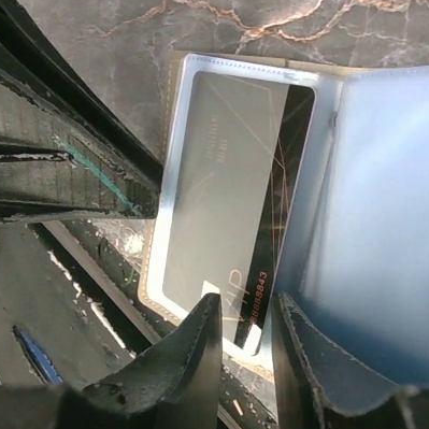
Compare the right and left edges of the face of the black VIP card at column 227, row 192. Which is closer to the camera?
right
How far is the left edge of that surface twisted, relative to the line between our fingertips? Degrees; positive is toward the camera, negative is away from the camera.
-39
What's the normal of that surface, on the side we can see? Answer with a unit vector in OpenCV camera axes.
(-0.69, 0.00, -0.72)
